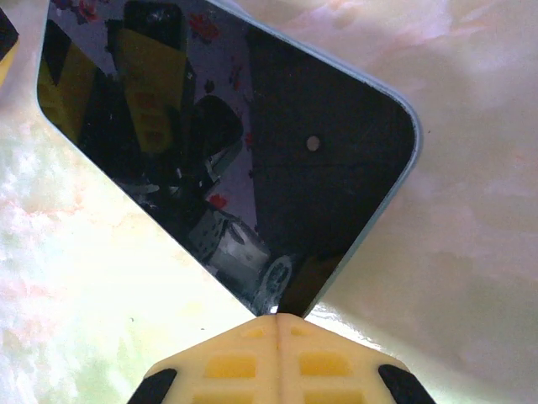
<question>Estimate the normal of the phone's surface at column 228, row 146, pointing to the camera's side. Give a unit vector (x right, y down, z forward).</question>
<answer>[-0.48, 0.14, -0.87]</answer>
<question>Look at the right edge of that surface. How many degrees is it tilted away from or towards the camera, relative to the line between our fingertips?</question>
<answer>Towards by 28°</answer>
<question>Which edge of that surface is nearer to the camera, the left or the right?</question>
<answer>Right</answer>
